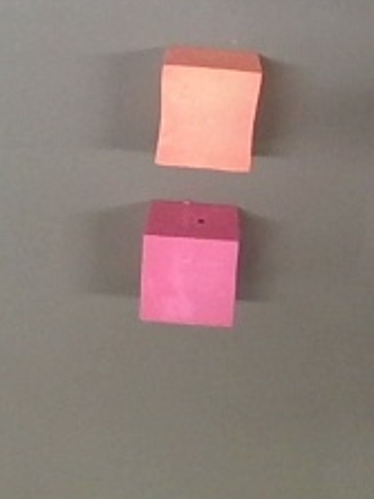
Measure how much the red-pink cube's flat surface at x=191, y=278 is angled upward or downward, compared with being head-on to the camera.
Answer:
Down by 25°.
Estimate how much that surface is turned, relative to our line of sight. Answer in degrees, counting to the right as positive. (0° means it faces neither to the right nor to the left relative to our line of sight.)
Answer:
-2
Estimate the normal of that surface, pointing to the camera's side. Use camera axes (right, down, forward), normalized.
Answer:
x=-0.04, y=0.40, z=-0.92
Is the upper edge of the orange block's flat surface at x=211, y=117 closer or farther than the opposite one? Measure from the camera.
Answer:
Closer.
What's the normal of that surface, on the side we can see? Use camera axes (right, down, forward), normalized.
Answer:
x=-0.03, y=0.41, z=-0.91
